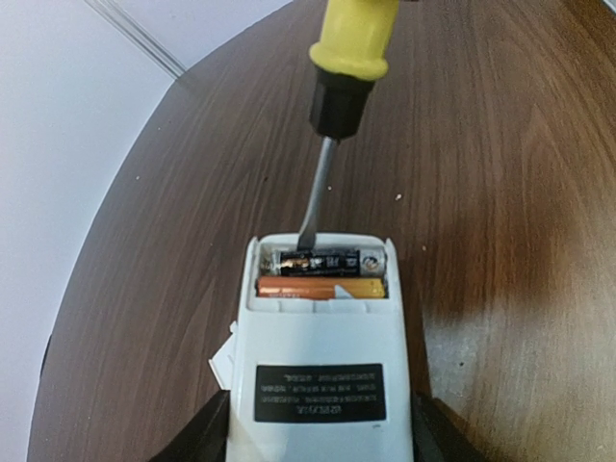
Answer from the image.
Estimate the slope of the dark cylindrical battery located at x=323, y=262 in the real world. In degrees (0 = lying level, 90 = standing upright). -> 31 degrees.
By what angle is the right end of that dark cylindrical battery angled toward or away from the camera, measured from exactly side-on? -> 0 degrees.
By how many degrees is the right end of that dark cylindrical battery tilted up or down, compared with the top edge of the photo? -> Up by 1 degree.
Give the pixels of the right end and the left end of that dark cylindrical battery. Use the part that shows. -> x=385, y=261 and x=261, y=263
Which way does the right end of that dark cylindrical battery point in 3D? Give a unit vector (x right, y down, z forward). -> [1.00, -0.02, -0.05]
